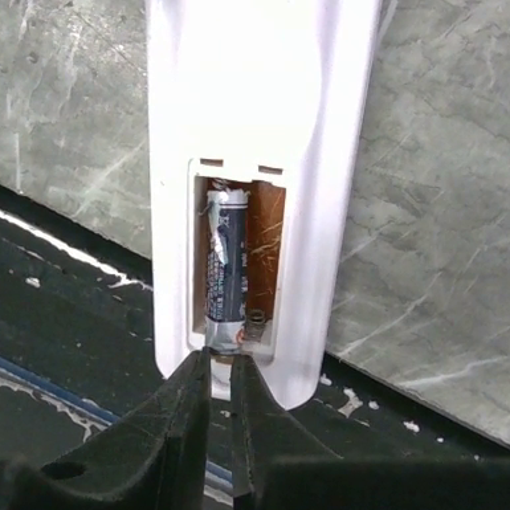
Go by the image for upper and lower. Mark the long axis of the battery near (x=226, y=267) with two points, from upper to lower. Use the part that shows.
(x=227, y=179) and (x=225, y=354)

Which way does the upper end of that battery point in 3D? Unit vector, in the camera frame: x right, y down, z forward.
[0.02, -0.96, -0.27]

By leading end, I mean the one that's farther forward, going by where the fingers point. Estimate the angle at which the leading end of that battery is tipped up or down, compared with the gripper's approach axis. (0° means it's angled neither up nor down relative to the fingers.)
up by 60 degrees

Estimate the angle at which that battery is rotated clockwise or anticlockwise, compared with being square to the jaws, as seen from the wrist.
clockwise by 1 degree

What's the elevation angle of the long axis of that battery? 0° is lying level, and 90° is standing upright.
12 degrees

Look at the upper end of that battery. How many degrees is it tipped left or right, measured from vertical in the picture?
0 degrees

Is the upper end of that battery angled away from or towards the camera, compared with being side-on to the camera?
towards

